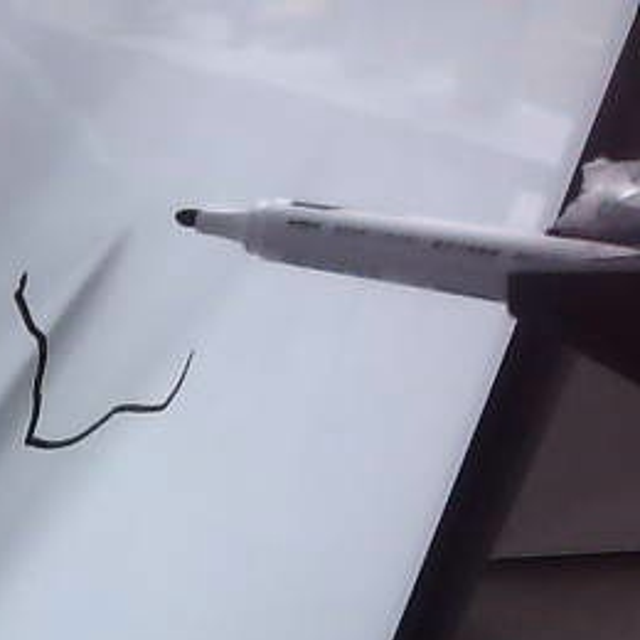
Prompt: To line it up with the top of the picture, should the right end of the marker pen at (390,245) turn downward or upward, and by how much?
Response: turn it 7 degrees upward

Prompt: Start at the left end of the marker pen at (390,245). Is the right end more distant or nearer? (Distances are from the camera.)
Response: nearer

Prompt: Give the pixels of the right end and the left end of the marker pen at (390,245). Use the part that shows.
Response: (633,275) and (174,220)

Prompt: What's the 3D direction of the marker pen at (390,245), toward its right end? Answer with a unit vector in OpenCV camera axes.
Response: [0.90, 0.20, -0.38]

